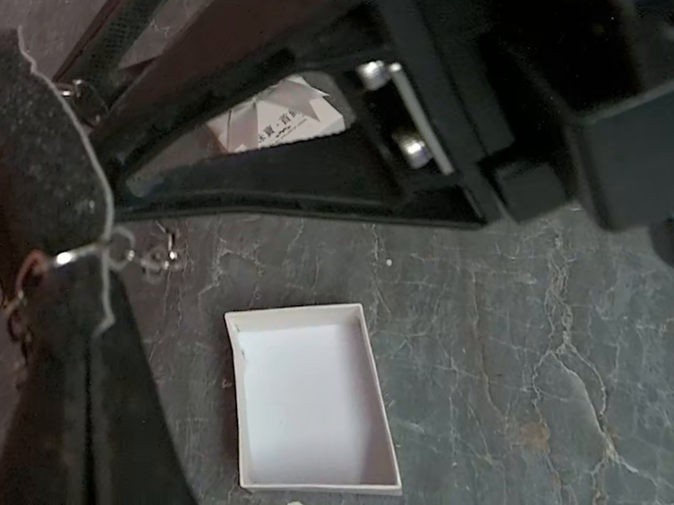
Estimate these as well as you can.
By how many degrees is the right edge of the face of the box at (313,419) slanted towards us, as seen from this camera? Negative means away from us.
5
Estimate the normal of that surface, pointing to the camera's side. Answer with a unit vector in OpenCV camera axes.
x=-0.05, y=-0.25, z=-0.97
